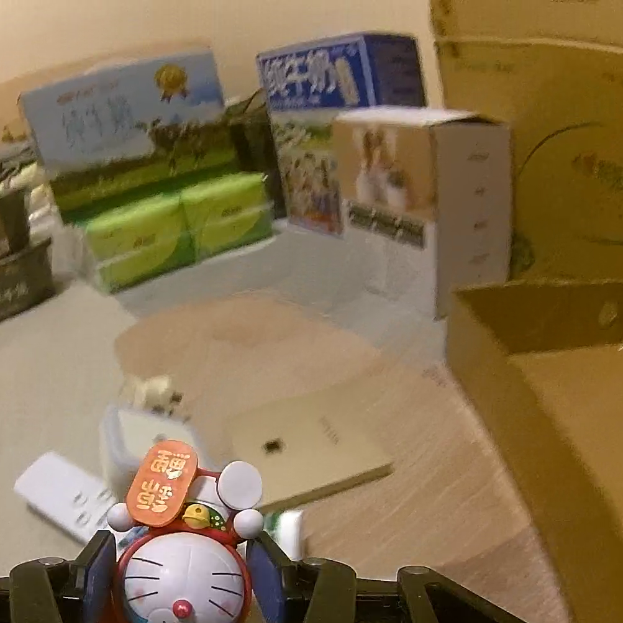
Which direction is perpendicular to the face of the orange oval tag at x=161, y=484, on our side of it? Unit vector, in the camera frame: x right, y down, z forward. (-0.06, -0.72, -0.69)
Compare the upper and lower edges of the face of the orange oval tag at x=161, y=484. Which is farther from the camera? Upper.
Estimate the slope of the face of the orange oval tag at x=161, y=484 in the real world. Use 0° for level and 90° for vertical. 17°.
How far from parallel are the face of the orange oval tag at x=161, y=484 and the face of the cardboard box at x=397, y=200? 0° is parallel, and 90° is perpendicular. 80°.
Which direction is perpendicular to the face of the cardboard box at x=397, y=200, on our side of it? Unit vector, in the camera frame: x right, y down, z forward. (-0.80, 0.32, -0.50)
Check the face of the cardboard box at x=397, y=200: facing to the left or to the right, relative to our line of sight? Left.
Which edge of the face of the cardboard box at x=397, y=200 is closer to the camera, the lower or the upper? Upper.
